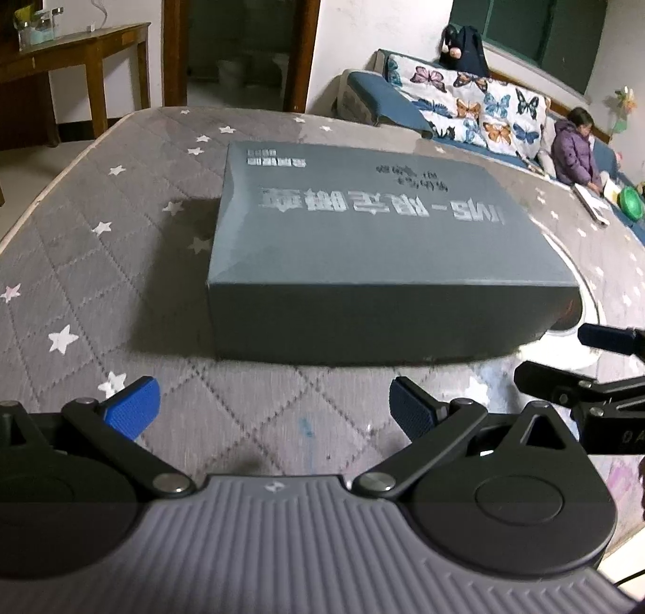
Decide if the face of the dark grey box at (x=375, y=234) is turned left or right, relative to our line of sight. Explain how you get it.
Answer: Normal (right, down, forward): [0.14, -0.65, -0.74]
Result: right
